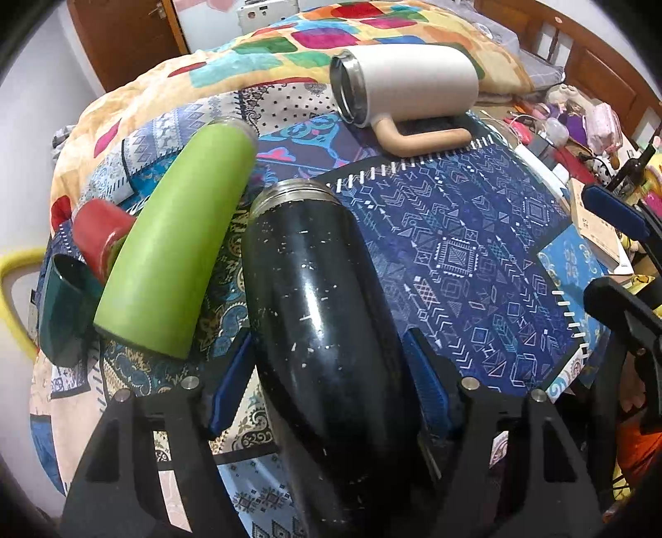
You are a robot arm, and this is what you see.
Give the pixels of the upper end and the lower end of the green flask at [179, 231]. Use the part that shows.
[242, 122] and [138, 349]

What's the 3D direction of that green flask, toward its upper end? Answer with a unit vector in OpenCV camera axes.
[0.14, -0.89, 0.43]

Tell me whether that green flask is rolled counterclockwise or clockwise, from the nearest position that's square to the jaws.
Clockwise.

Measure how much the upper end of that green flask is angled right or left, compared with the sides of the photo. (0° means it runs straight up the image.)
25 degrees right.

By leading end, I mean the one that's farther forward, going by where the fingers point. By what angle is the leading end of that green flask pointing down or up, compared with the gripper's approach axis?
49 degrees up.

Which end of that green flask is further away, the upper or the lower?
Upper.

